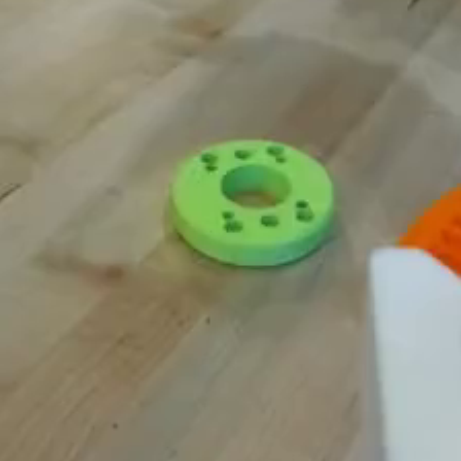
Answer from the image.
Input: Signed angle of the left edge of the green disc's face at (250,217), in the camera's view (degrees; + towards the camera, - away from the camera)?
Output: 3
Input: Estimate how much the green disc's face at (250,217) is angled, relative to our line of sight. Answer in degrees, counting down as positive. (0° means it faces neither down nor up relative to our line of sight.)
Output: -47
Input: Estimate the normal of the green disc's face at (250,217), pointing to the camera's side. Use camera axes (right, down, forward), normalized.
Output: (0.02, -0.71, -0.70)
